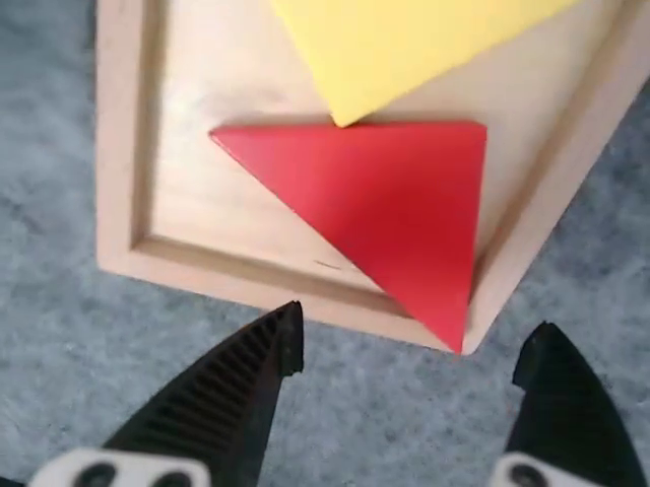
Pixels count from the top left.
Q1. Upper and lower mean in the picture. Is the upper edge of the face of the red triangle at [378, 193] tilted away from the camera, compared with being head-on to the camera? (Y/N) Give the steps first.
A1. Normal (right, down, forward): (-0.05, 0.52, -0.86)
Result: N

